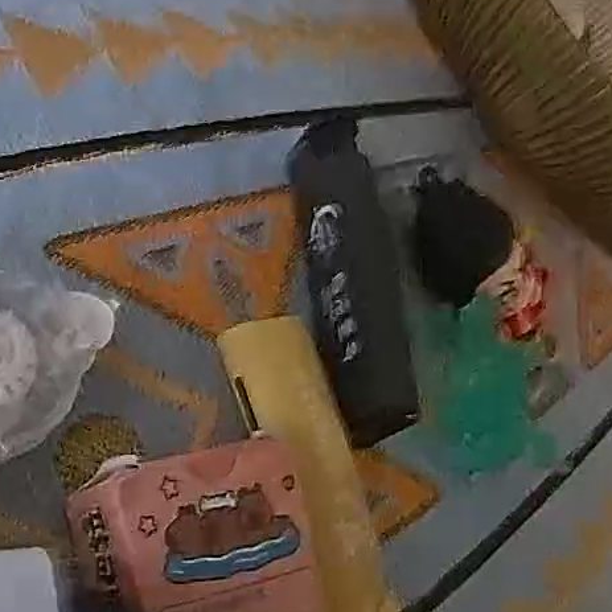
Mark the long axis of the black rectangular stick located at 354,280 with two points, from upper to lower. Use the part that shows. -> 317,117 and 378,446
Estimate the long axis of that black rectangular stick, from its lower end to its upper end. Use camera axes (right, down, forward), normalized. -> x=-0.13, y=-0.88, z=0.45
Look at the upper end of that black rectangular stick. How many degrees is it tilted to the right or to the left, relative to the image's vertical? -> to the left by 11 deg
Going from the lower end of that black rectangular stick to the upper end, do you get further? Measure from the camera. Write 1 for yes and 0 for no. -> 1
